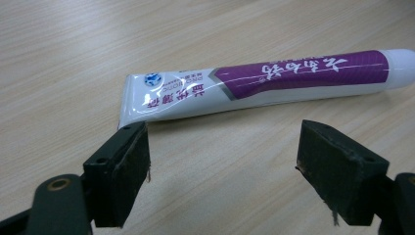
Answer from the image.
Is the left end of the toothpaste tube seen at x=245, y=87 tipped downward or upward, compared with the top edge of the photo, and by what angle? 7 degrees downward
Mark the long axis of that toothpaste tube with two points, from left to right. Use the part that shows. x=114, y=103 and x=414, y=66
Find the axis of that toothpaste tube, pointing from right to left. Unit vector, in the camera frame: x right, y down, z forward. (-0.99, 0.11, 0.05)
